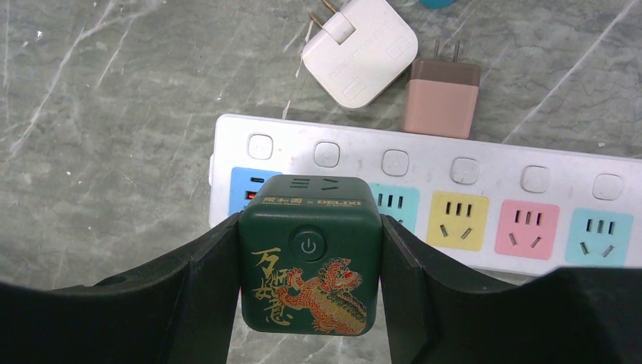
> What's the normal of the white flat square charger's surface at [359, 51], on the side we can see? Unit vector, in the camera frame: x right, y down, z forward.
(-0.10, 0.09, -0.99)
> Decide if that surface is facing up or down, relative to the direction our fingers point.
up
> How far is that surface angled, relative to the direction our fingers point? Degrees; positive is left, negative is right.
6
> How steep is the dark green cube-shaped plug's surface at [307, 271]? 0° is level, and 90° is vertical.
4 degrees
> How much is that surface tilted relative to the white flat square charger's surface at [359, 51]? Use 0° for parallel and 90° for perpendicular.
5 degrees
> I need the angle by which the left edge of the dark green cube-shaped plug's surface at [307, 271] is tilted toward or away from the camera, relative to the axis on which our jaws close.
away by 3 degrees
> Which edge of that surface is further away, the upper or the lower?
lower
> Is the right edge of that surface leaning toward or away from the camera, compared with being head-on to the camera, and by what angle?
toward by 7 degrees
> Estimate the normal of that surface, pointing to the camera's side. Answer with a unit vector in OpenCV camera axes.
(-0.08, 0.17, -0.98)
